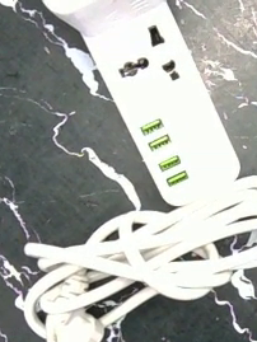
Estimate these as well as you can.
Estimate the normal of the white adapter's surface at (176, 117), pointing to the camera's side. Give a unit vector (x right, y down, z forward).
[-0.12, 0.01, -0.99]
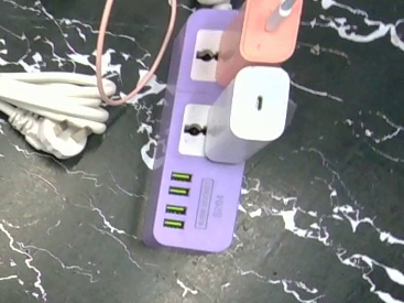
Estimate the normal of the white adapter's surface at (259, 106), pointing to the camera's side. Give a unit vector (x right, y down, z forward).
[0.30, -0.29, -0.91]
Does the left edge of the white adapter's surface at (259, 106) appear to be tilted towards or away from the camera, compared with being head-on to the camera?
towards
